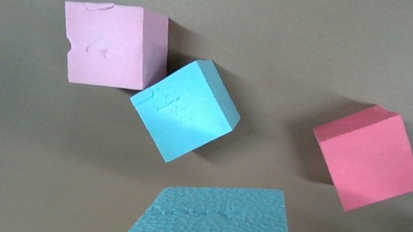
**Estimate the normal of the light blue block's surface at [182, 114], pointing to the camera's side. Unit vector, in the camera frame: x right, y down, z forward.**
(-0.23, 0.16, -0.96)

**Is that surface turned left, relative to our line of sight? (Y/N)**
Y

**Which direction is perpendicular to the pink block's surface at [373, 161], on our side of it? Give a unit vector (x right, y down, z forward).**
(-0.24, 0.15, -0.96)

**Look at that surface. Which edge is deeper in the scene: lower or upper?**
Lower

